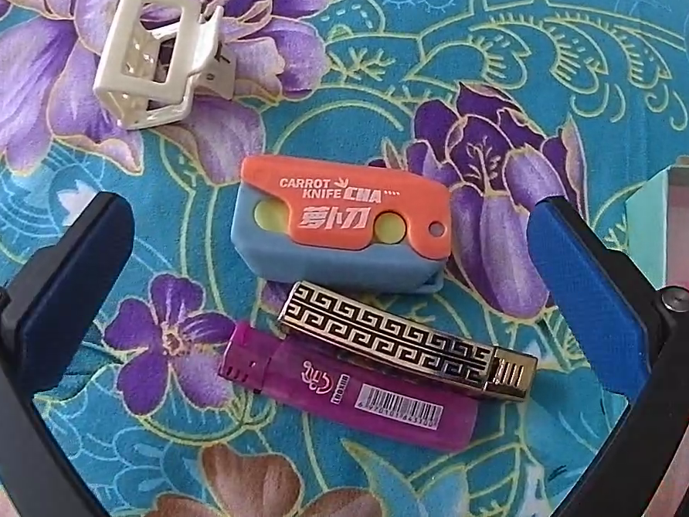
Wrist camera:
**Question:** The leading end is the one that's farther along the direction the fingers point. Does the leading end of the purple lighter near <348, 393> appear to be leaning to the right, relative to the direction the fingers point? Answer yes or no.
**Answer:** No.

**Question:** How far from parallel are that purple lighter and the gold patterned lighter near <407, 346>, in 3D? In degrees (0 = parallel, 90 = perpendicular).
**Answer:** 3 degrees.

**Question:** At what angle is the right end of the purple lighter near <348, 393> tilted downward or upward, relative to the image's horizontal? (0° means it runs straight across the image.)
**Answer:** 19 degrees down.

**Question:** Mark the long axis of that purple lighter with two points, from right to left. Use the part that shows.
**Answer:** <476, 427> and <226, 343>

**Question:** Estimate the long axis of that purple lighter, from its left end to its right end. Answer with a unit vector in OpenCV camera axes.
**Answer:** (0.93, 0.37, 0.01)

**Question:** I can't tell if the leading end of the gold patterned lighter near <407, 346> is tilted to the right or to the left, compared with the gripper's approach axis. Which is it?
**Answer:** Left.

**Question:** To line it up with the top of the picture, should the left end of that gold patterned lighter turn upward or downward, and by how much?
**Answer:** Turn it 20 degrees down.

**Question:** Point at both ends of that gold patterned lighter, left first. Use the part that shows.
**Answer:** <287, 297> and <531, 383>

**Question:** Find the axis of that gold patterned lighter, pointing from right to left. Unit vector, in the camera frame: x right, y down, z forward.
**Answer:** (-0.92, -0.40, 0.03)

